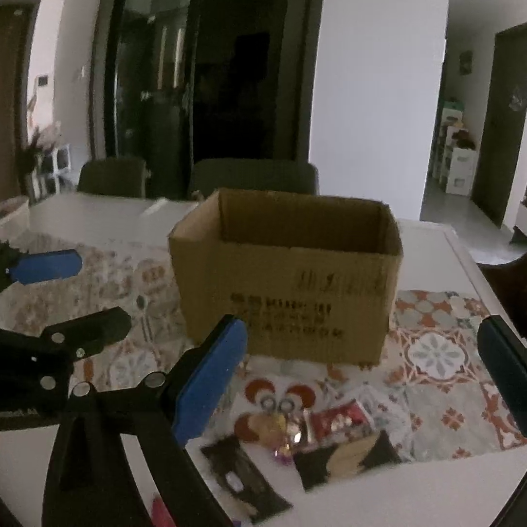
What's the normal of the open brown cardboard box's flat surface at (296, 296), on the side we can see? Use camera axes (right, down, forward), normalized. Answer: [-0.25, 0.54, -0.80]
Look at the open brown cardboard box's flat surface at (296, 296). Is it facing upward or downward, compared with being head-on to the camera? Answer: Down.
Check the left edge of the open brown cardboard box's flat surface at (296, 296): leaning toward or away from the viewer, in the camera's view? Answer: Away.
